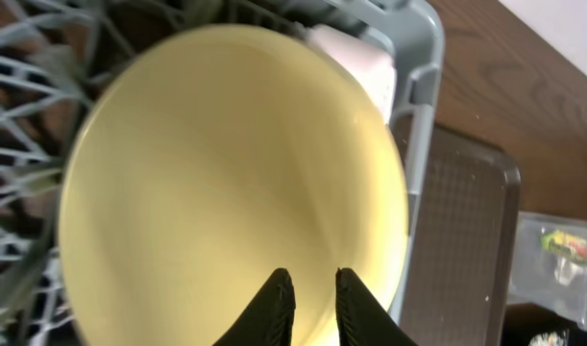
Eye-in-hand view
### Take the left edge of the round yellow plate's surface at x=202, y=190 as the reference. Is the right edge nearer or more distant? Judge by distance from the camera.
Nearer.

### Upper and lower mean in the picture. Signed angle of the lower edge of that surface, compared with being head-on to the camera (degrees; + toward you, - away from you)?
3

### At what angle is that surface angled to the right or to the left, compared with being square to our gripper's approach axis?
20° to the left.

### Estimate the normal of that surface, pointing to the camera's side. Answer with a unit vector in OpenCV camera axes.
x=-0.35, y=-0.09, z=-0.93

